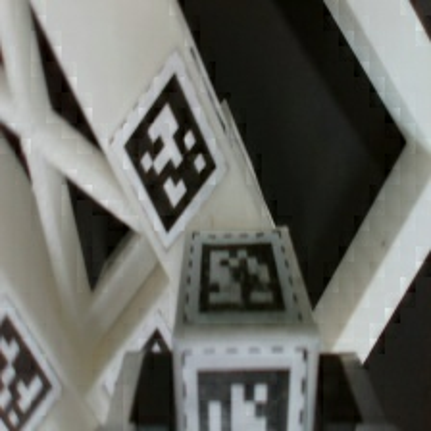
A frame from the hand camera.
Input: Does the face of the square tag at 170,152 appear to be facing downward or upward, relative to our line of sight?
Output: Down.
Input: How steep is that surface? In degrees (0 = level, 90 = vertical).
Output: 2 degrees.
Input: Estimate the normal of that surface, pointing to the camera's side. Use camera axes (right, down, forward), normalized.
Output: [0.03, 0.29, -0.96]
